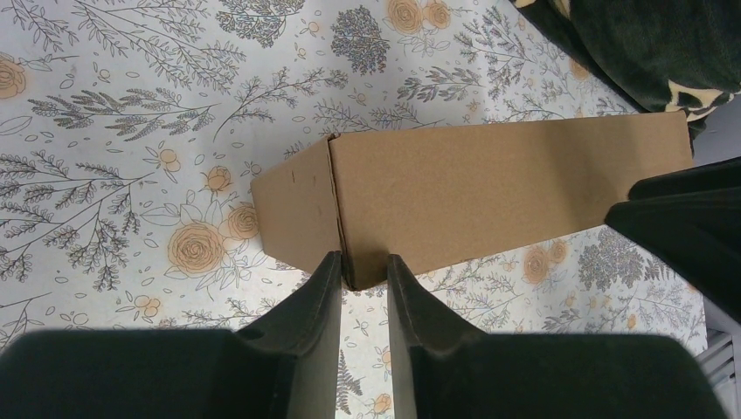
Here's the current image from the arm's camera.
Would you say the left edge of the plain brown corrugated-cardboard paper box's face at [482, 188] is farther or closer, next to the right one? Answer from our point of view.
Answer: Closer
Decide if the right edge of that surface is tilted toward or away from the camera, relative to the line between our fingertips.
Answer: Away
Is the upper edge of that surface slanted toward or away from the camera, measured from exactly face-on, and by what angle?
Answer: 5 degrees away
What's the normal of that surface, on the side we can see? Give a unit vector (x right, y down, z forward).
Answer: (0.42, -0.03, -0.91)
